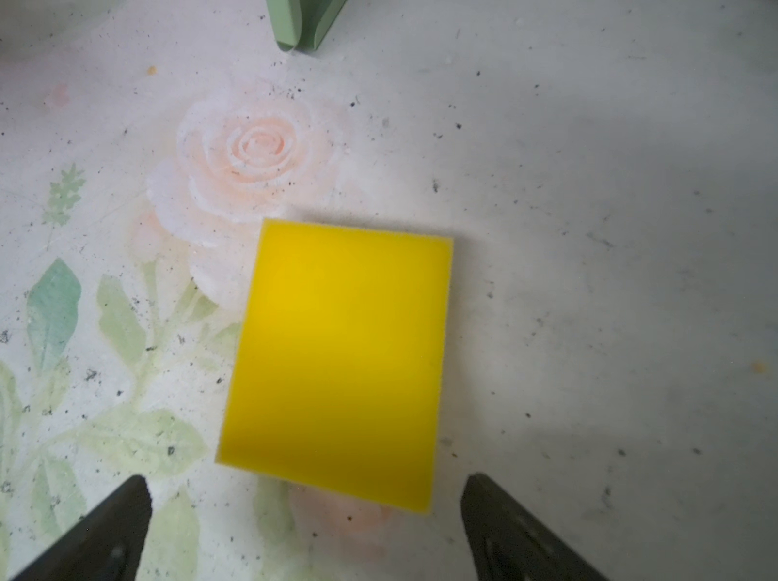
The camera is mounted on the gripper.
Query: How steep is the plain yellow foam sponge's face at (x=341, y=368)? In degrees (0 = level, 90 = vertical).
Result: 0 deg.
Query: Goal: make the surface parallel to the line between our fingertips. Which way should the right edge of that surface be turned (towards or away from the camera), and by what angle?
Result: Turn it away from the camera by 9 deg.
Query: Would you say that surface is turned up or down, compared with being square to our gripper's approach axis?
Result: Up.
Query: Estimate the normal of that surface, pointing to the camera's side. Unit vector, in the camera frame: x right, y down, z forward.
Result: (0.09, -0.28, -0.96)
